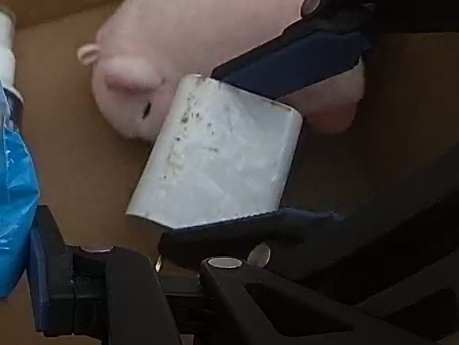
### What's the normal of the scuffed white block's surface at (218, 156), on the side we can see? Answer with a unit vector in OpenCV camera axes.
x=0.22, y=-0.34, z=-0.92

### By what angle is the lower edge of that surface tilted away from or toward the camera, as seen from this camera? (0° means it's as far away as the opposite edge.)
22 degrees toward

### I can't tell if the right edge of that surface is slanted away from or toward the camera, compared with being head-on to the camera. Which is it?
Away

